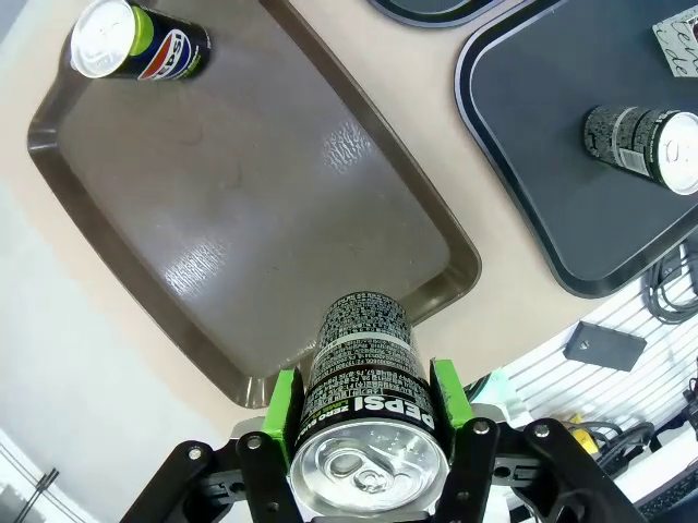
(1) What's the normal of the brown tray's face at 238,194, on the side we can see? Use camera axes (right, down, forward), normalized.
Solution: x=-0.09, y=0.39, z=-0.92
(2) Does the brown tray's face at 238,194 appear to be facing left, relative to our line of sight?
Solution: Yes
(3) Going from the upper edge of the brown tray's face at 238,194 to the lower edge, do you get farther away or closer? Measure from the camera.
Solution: Farther away
